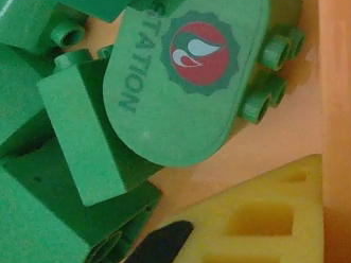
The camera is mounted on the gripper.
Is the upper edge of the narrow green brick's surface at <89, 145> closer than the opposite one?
Yes.

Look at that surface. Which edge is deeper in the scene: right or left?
The left edge.

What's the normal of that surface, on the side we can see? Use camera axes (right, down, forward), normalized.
[-0.52, 0.29, -0.80]

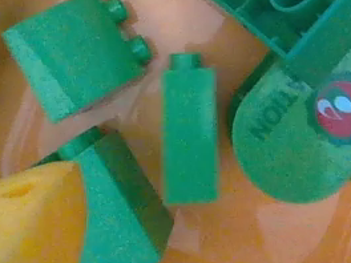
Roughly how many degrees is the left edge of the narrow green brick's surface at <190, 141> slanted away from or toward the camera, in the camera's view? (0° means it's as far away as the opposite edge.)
Away from the camera by 6°.

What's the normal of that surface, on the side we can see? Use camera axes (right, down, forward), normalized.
[-0.14, 0.18, -0.97]

